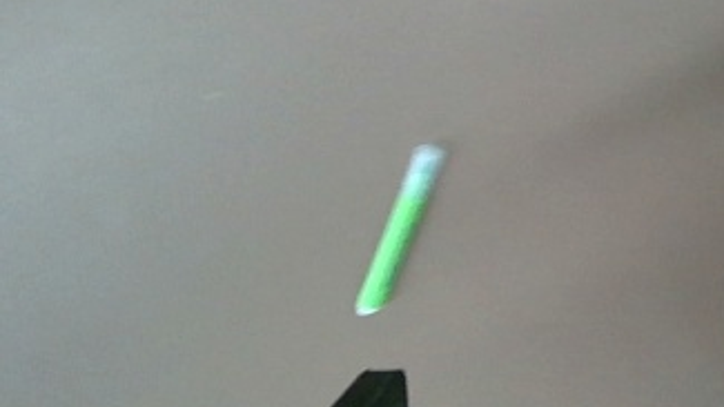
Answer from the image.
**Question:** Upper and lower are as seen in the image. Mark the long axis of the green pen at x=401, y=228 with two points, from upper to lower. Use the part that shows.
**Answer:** x=432, y=145 and x=367, y=316

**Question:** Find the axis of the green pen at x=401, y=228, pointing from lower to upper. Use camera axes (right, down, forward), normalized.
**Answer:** x=0.25, y=-0.80, z=-0.55

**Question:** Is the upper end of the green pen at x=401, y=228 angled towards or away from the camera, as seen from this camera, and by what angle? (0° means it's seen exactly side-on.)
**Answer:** towards by 34 deg

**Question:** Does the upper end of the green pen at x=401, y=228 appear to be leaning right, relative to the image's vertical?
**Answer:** yes

